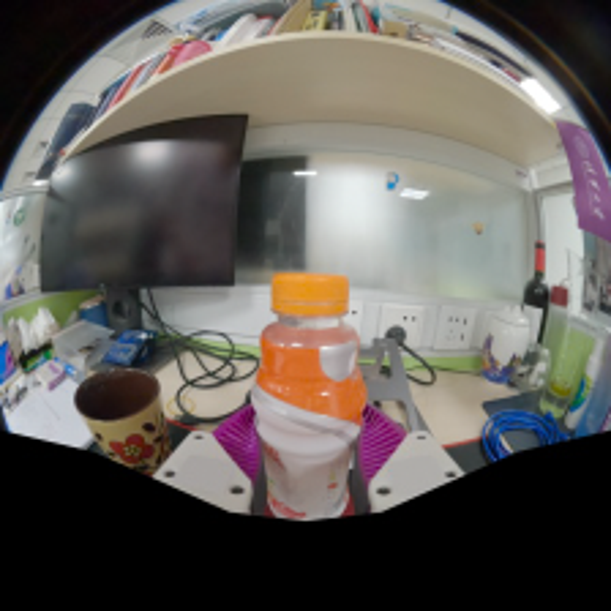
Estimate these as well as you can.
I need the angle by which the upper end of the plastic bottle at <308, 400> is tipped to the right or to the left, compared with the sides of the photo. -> 0°
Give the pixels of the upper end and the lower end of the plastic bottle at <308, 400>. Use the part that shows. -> <309, 274> and <308, 519>
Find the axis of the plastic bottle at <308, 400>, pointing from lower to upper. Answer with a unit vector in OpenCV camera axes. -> [0.00, -1.00, -0.03]
